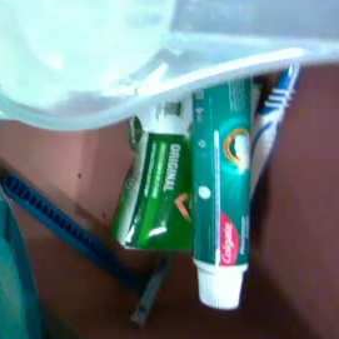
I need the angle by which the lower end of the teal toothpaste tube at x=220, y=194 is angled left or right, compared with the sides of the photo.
0°
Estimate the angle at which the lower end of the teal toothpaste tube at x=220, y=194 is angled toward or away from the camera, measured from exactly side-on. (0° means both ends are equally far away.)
Away by 10°
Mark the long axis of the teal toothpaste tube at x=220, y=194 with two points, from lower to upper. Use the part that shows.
x=219, y=308 and x=220, y=82
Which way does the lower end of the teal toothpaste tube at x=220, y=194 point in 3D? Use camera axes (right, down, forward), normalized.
x=0.01, y=0.99, z=0.11
